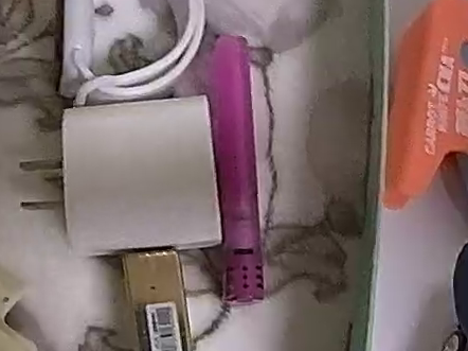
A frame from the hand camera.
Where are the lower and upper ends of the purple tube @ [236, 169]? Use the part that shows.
[246, 303] and [225, 35]
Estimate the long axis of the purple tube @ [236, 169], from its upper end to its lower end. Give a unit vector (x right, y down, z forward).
x=0.07, y=0.96, z=-0.27
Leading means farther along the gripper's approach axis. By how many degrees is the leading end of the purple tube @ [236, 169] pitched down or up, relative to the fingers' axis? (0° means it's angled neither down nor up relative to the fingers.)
49 deg up
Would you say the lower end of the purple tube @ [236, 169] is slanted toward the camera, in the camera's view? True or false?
true
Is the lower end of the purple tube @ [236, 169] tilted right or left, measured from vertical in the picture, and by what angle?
4 deg right
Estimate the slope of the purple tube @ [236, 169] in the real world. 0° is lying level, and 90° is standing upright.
2 deg
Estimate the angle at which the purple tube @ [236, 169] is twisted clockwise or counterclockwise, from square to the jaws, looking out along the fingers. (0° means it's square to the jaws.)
4 deg counterclockwise
